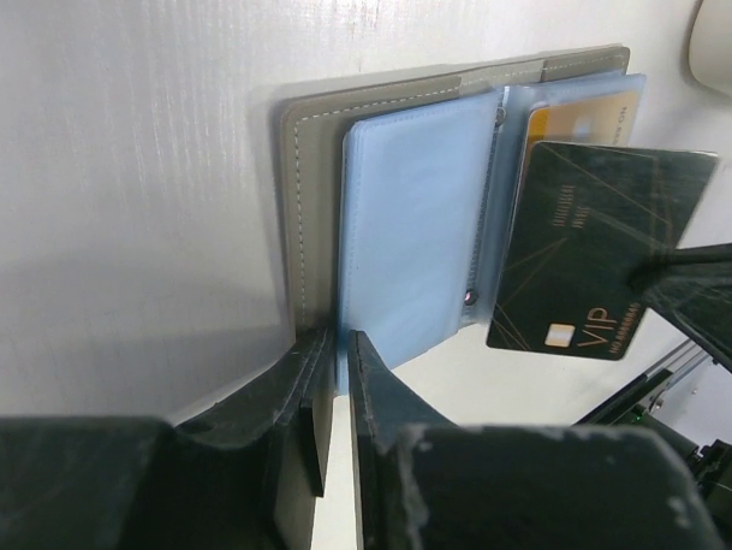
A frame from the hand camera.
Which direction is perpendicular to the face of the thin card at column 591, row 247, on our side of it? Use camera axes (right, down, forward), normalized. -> [-0.24, 0.47, -0.85]
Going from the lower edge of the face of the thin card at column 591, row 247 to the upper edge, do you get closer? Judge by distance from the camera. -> yes
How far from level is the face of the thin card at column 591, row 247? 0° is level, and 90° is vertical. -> 51 deg
